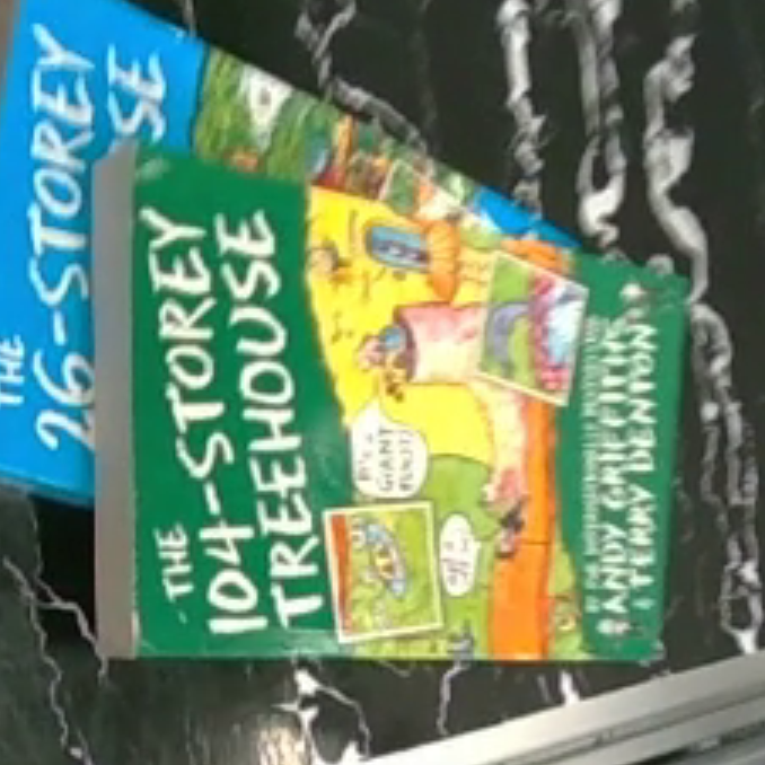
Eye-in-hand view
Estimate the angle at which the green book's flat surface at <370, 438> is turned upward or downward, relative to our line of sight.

Up by 6 degrees

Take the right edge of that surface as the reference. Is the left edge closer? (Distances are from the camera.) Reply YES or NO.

YES

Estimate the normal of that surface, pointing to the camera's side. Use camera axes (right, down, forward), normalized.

[0.56, -0.12, -0.82]

